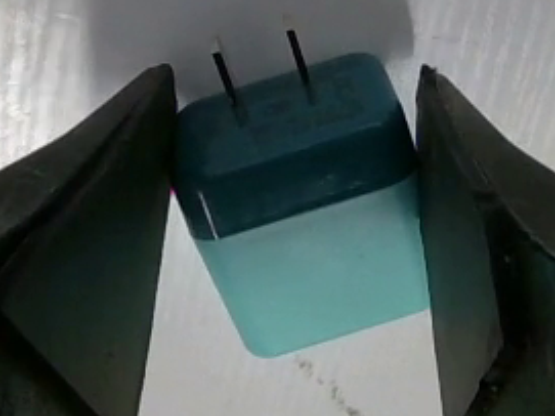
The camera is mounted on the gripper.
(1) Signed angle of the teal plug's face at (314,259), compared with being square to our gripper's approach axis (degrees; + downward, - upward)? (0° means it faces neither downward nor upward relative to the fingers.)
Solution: -23
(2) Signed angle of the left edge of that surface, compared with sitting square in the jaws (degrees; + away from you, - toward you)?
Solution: -11
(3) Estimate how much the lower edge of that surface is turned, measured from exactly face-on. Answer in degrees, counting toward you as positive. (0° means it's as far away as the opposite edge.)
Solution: -45
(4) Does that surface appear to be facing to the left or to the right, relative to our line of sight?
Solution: right
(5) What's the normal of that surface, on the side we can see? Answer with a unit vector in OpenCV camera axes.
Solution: [0.12, 0.65, -0.75]
